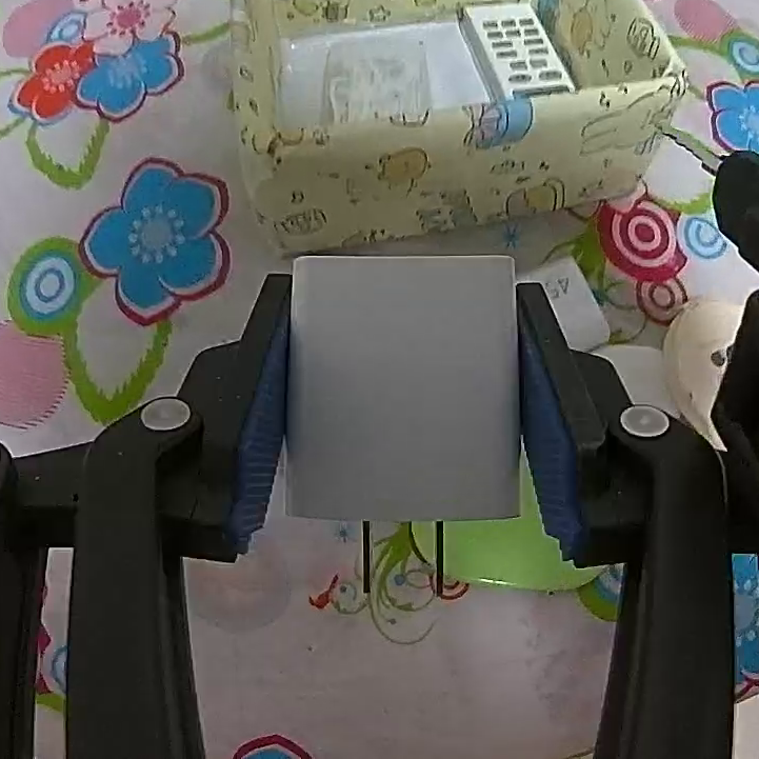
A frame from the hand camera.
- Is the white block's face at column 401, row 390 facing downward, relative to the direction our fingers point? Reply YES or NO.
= NO
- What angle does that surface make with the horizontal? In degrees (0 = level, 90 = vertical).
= 16°
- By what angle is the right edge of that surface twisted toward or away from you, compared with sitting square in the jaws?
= toward by 2°
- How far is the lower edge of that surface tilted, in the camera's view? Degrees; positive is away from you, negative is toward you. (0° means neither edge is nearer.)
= 1
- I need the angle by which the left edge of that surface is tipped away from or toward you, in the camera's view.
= away by 1°
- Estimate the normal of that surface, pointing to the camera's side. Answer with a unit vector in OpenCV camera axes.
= [-0.05, 0.00, -1.00]
